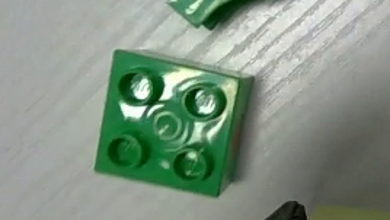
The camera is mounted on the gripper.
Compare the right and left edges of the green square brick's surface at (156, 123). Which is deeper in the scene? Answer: left
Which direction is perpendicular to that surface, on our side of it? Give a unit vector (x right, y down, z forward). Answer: x=-0.23, y=0.09, z=-0.97
